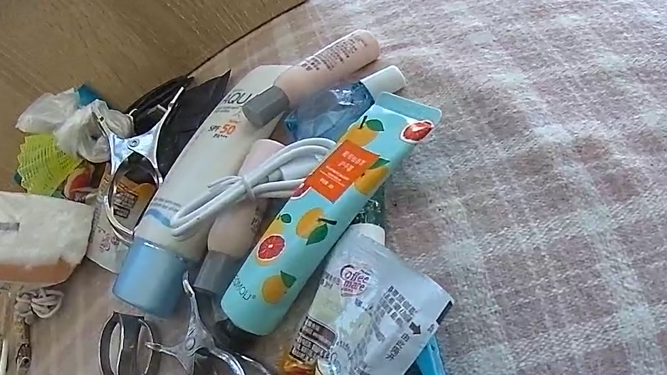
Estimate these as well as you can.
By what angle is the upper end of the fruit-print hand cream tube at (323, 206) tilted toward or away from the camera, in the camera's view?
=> away from the camera by 8 deg
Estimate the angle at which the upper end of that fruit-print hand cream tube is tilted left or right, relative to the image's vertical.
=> right by 36 deg
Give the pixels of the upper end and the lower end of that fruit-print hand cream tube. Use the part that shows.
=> (417, 93) and (243, 330)
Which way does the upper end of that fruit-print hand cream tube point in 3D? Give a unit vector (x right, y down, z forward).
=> [0.57, -0.80, 0.18]
